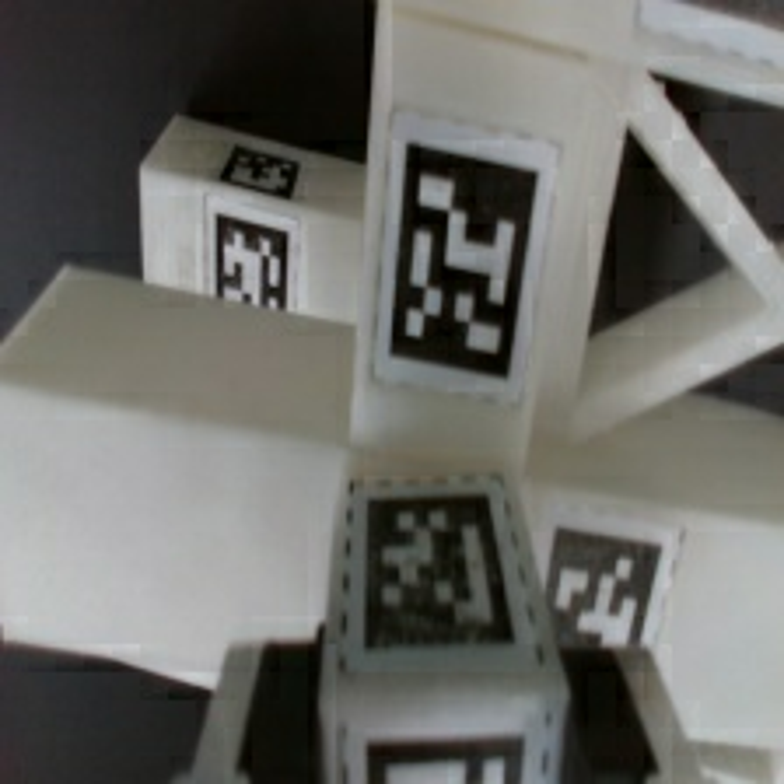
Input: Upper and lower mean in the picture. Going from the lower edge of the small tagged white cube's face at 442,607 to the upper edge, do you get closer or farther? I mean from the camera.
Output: Farther
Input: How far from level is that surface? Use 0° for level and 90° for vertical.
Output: 89 deg
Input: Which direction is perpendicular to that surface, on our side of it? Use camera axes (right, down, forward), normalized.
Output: x=0.03, y=-0.88, z=-0.47
